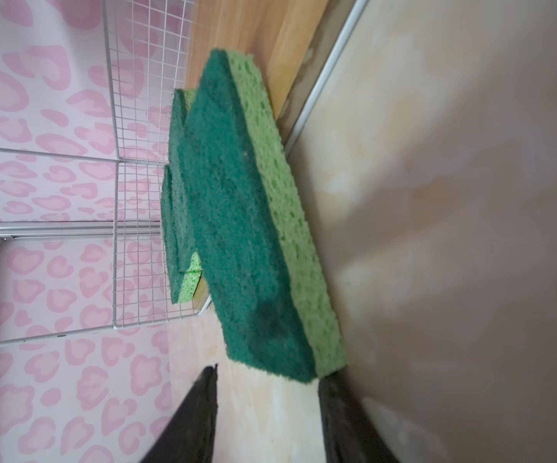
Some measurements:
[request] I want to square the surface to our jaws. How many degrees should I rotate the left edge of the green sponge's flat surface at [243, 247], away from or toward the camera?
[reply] Turn it 56° toward the camera
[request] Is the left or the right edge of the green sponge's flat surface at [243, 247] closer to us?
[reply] Right
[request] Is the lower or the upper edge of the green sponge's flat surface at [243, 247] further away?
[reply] Lower
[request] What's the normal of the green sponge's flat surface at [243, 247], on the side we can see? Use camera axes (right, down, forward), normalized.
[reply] (-0.80, 0.15, -0.58)
